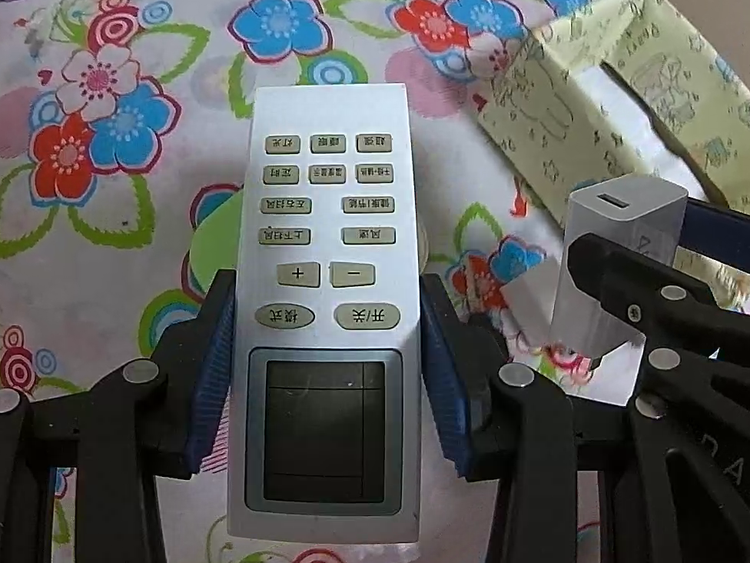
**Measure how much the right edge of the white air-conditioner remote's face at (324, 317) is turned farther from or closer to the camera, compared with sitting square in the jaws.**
4 degrees closer to the camera

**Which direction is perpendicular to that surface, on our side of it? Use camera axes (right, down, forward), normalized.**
x=0.05, y=-0.20, z=-0.98

